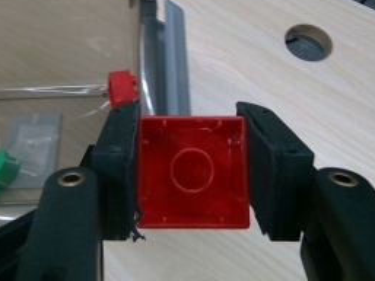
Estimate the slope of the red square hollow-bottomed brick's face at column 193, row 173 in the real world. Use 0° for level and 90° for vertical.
15 deg.

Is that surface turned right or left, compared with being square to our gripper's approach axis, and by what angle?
Left by 3 deg.

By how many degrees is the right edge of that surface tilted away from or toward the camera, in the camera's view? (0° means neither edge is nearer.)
Away by 3 deg.

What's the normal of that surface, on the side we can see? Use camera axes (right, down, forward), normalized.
x=0.04, y=-0.10, z=-0.99

